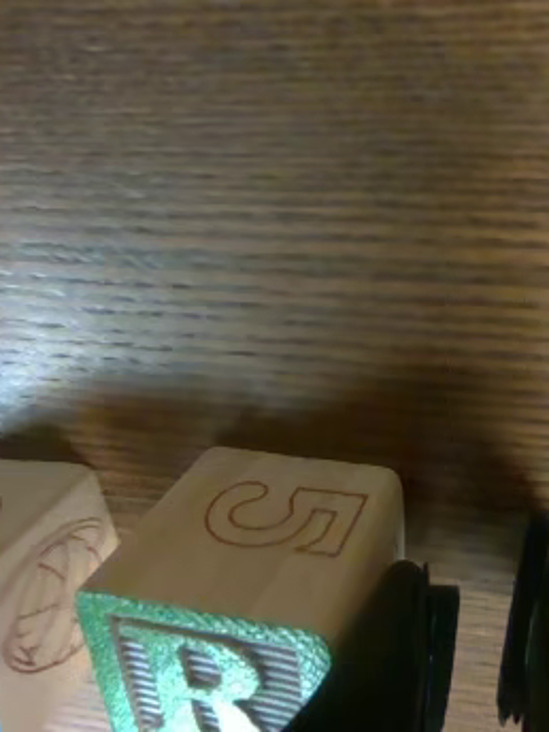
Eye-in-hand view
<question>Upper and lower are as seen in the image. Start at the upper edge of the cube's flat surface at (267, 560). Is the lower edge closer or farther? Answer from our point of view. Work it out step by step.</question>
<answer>Normal (right, down, forward): x=-0.19, y=-0.82, z=-0.54
Result: closer</answer>
